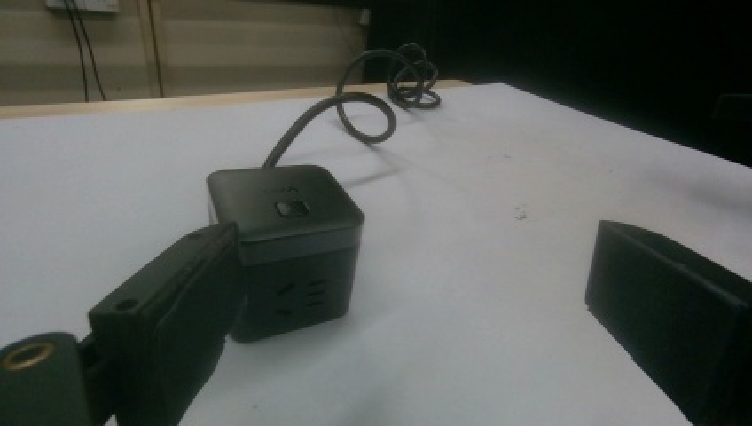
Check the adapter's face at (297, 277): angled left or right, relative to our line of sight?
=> right
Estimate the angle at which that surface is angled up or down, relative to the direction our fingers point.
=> down by 19°
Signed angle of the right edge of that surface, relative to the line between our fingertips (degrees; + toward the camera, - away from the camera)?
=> -25
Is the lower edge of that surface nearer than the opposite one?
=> no
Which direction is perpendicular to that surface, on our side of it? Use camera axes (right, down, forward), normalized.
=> (0.43, 0.54, -0.73)
